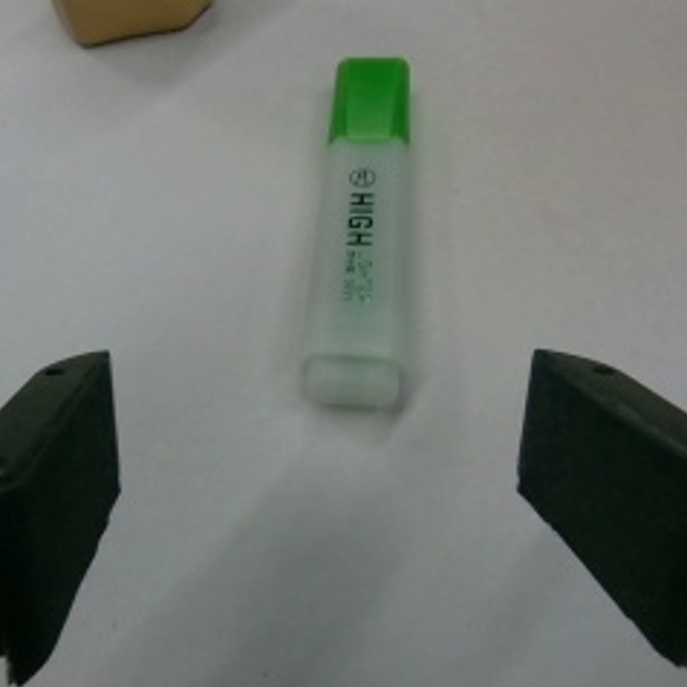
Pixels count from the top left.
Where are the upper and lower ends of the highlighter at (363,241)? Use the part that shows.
(375,59) and (352,408)
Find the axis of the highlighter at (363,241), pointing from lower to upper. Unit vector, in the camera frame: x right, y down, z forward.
x=0.07, y=-0.87, z=0.48
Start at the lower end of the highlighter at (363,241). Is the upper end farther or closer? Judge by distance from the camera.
Farther.
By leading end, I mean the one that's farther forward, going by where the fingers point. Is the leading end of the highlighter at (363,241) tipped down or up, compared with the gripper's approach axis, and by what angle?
Up by 43 degrees.
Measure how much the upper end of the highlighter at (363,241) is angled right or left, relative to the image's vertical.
Right by 4 degrees.
